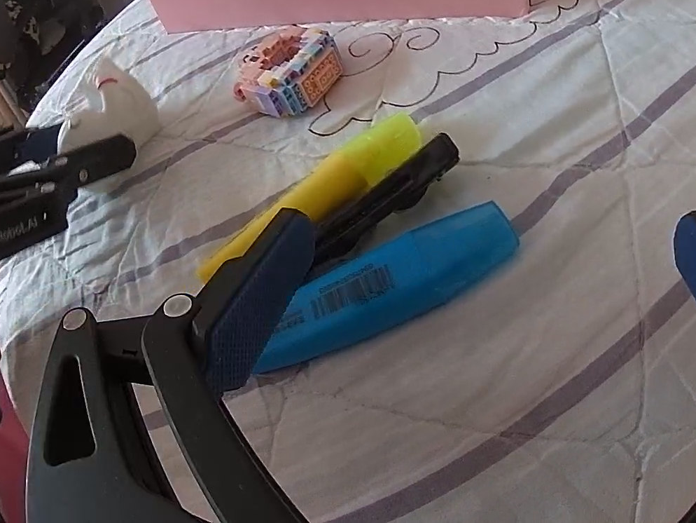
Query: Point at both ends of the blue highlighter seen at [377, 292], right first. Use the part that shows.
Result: [507, 218] and [245, 356]
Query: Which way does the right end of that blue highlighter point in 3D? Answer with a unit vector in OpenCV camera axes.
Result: [0.86, -0.48, -0.20]
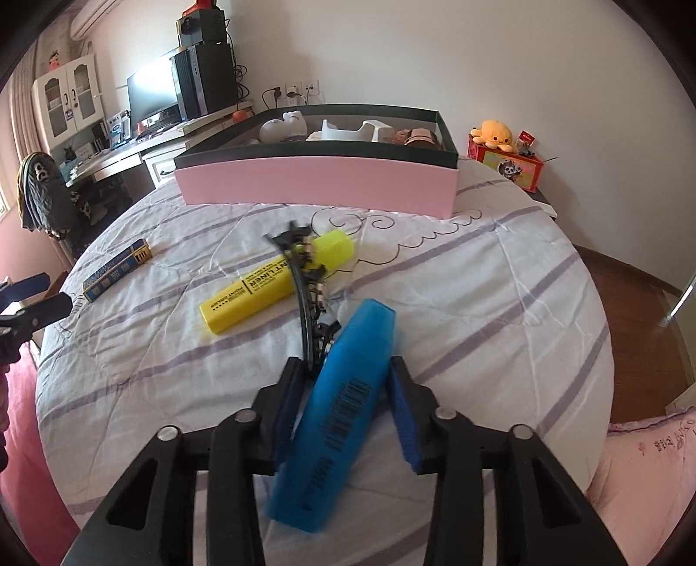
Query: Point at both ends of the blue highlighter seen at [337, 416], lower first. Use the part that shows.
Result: [291, 526] and [379, 301]
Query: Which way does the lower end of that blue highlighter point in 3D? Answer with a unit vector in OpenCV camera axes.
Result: [-0.33, 0.74, -0.58]
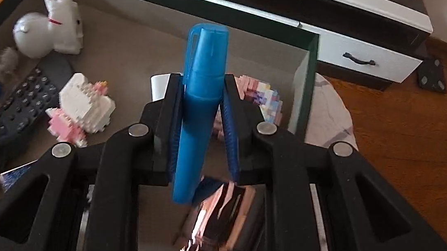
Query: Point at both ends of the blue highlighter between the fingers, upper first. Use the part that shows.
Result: [214, 24] and [182, 203]
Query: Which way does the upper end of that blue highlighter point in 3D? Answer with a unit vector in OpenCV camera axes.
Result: [0.18, -0.84, -0.52]
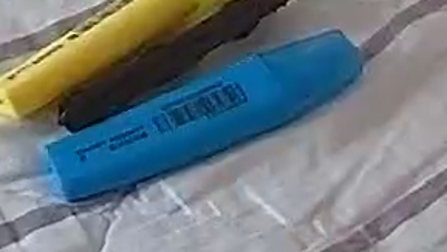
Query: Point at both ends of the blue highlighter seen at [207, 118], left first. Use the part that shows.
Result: [52, 177] and [358, 50]
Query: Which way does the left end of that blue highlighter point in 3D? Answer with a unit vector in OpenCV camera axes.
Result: [-0.90, 0.40, -0.19]
